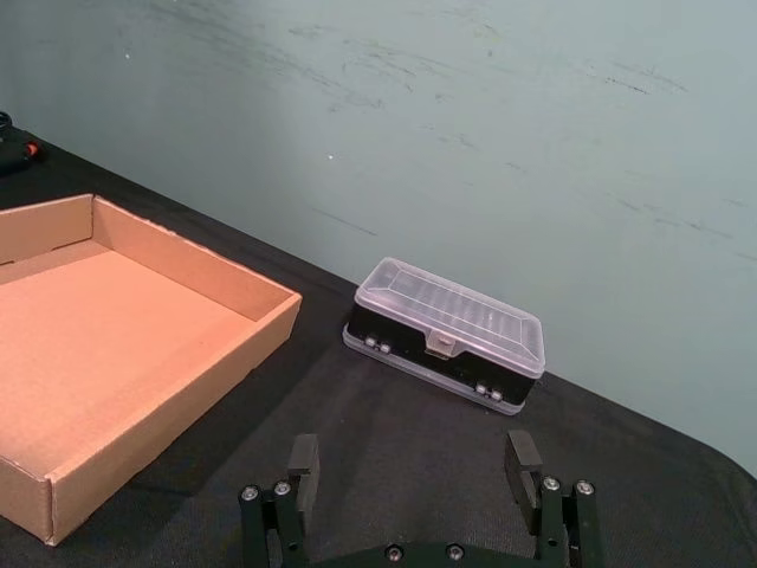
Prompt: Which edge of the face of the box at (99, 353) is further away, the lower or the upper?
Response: upper

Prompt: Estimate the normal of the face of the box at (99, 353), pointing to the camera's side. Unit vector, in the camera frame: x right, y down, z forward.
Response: (0.31, -0.85, -0.43)

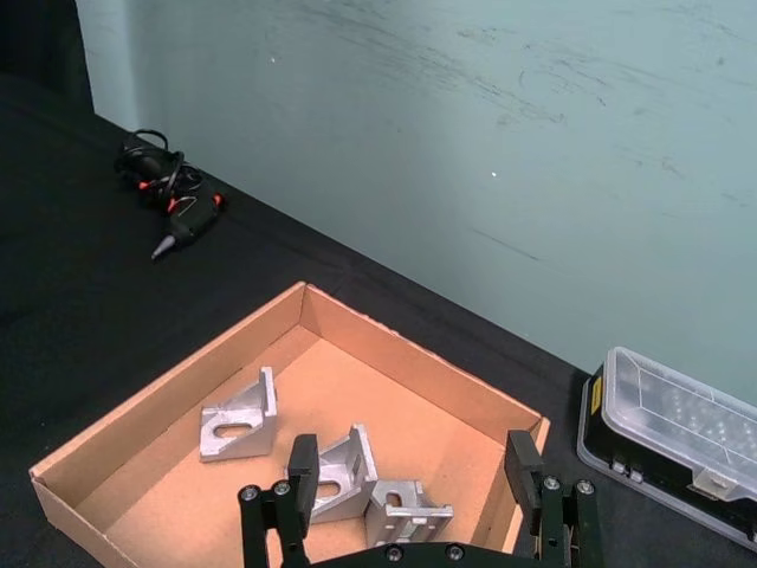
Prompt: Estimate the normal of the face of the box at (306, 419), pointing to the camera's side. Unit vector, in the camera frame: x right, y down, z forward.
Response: (0.25, -0.78, -0.57)

